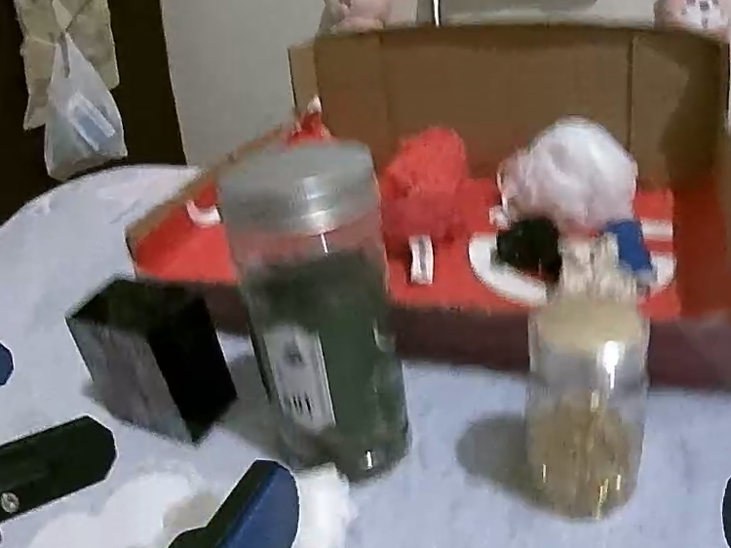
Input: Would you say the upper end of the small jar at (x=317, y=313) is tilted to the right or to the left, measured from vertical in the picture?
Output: to the left
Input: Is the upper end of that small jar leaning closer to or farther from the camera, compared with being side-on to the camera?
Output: closer to the camera
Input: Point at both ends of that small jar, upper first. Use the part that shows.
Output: (x=287, y=145) and (x=358, y=479)
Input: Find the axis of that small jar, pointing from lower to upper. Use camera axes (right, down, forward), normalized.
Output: x=-0.14, y=-0.90, z=-0.41
